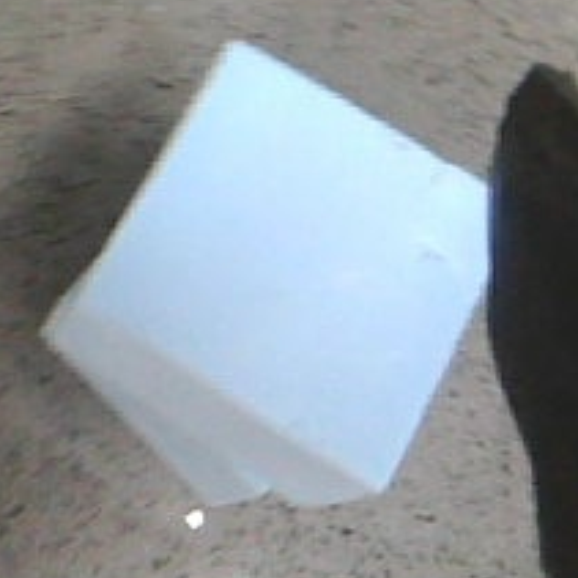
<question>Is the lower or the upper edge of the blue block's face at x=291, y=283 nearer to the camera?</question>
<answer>Lower</answer>
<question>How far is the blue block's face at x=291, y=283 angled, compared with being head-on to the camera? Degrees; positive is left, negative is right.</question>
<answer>-12</answer>
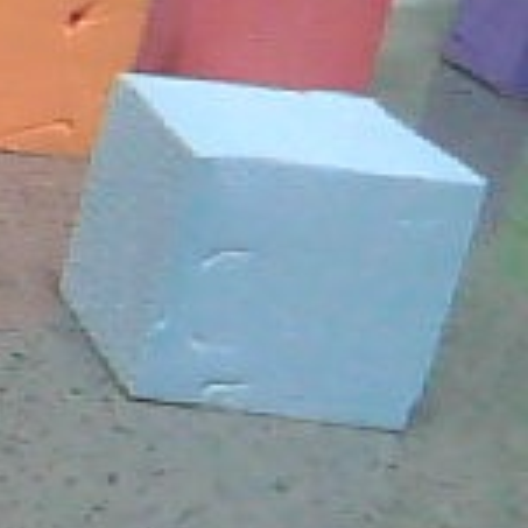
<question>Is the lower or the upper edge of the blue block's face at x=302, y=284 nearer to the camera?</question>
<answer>Upper</answer>
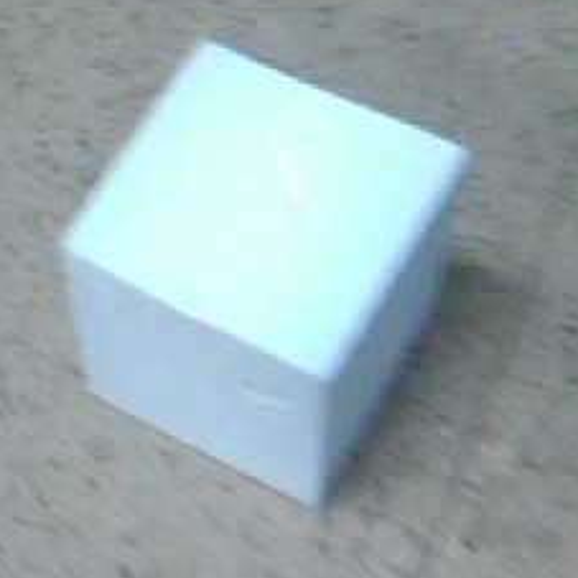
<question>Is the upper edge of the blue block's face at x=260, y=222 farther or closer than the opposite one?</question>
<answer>Farther</answer>
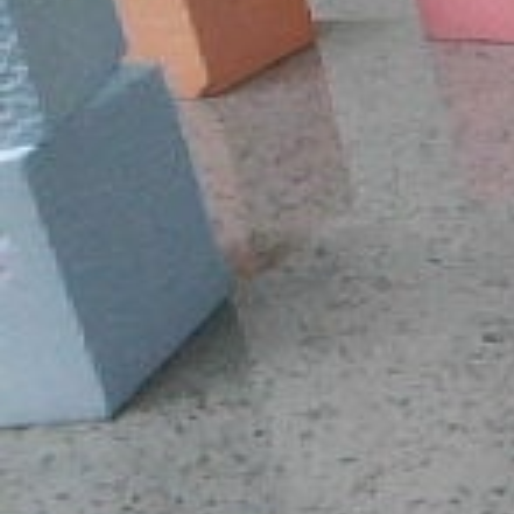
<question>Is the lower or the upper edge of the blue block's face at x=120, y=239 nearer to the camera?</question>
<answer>Lower</answer>
